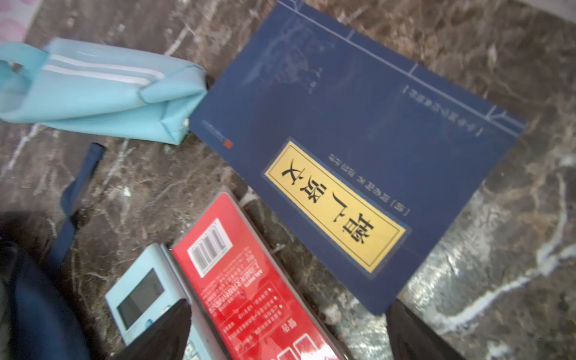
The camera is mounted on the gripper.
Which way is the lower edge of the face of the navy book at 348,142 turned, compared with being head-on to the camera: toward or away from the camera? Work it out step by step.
Normal (right, down, forward): (-0.25, -0.15, -0.96)
Result: Toward.
